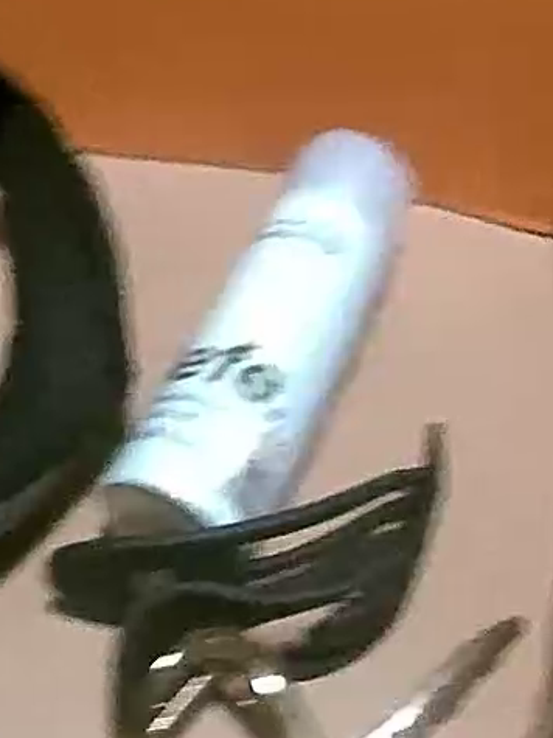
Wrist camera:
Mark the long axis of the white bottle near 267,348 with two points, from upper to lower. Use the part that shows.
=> 379,140 and 142,551
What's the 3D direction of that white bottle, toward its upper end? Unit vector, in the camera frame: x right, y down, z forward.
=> [0.41, -0.69, 0.60]
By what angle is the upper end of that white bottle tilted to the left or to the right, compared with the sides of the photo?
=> to the right by 30 degrees
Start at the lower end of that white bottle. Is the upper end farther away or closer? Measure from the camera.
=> farther away
